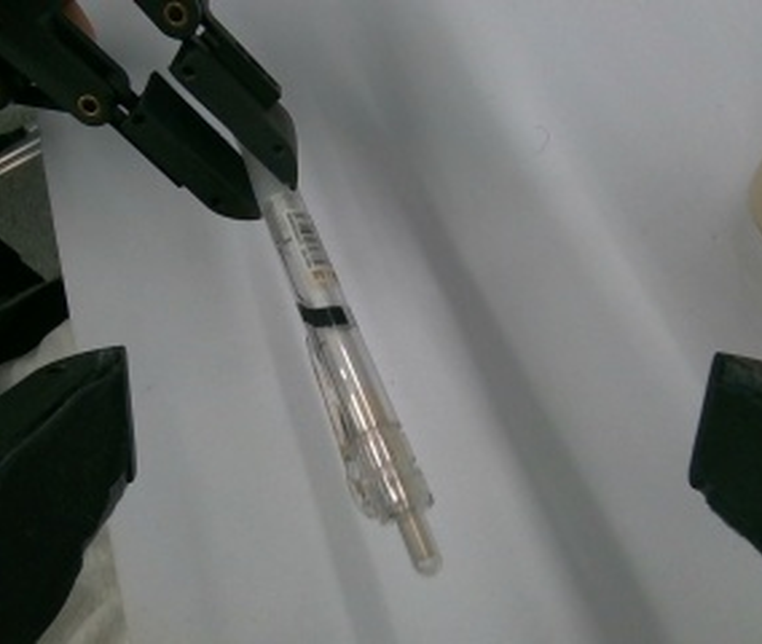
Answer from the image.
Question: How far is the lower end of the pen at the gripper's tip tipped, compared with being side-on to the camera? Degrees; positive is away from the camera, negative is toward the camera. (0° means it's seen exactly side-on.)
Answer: -27

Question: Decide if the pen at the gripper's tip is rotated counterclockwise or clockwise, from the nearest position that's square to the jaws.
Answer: Counterclockwise.

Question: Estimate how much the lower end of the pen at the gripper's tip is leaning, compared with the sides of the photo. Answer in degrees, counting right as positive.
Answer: 21

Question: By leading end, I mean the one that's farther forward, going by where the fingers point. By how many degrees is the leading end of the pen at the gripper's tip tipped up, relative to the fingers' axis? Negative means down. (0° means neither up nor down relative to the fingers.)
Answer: 44

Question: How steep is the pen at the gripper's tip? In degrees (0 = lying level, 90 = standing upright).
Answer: 3 deg.

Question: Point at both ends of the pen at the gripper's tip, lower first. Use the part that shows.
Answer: [426, 575] and [260, 148]

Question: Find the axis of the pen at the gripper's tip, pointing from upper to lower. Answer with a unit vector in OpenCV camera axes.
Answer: x=0.36, y=0.83, z=-0.42

